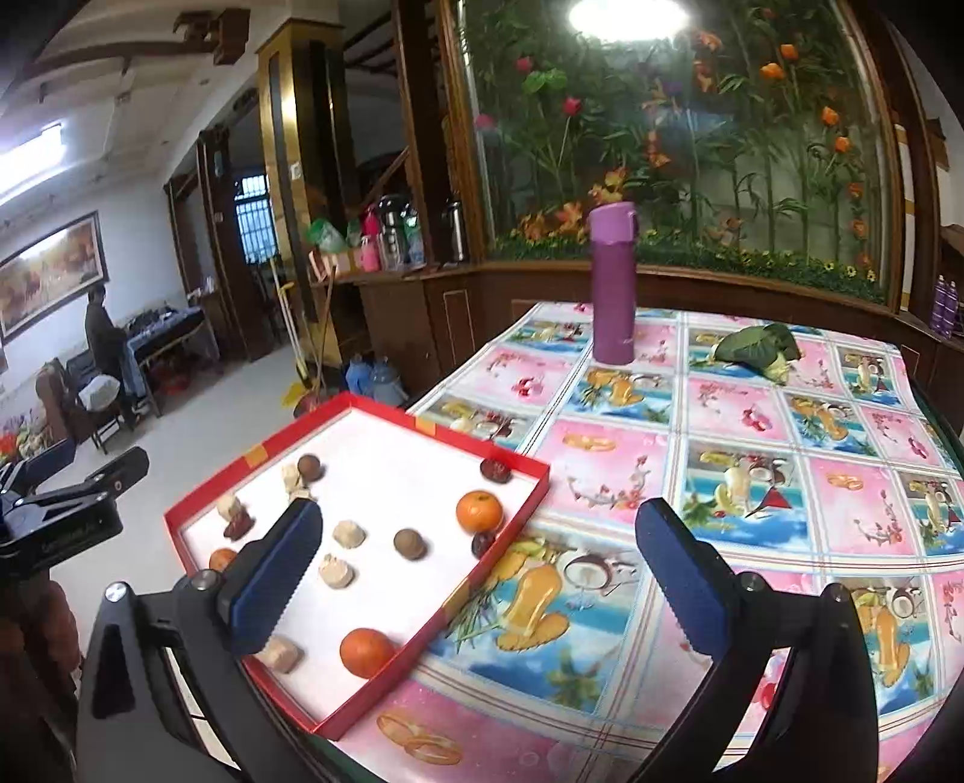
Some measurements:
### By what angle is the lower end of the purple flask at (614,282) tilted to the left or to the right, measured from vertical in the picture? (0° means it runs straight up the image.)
0°

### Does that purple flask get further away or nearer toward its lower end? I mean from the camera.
further away

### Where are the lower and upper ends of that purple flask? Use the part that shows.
(612,365) and (611,200)

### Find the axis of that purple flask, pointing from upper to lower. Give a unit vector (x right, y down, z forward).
(0.12, 0.86, 0.49)

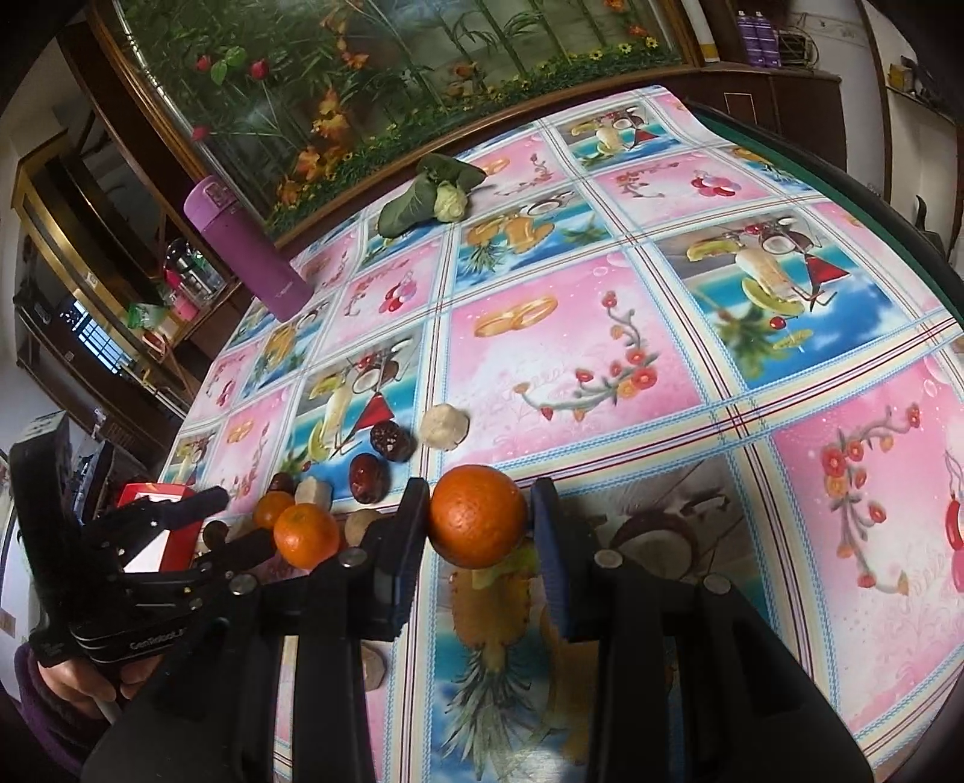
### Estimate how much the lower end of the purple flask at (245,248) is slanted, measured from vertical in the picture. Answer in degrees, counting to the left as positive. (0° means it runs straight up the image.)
-39

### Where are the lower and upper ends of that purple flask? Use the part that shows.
(299,311) and (195,185)

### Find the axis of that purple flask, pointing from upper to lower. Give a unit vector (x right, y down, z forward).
(0.40, 0.60, 0.70)

